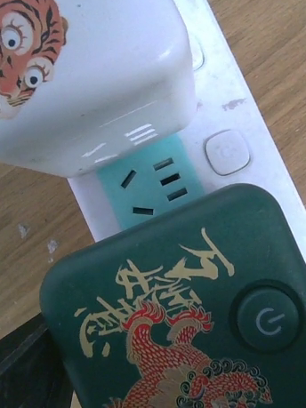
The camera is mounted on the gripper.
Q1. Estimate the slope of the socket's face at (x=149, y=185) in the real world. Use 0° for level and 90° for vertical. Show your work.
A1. Normal (right, down, forward): (-0.10, 0.02, -0.99)
Up: (-0.13, -0.02, -0.99)
Result: 2 deg

